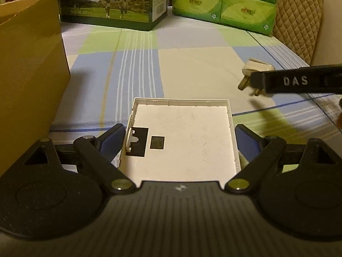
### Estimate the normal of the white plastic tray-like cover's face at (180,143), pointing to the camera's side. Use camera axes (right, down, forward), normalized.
[-0.08, -0.55, -0.83]

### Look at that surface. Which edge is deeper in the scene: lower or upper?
upper

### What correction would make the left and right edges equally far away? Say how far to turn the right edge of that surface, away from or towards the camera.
turn it 3 degrees away from the camera

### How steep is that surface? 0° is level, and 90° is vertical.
9 degrees

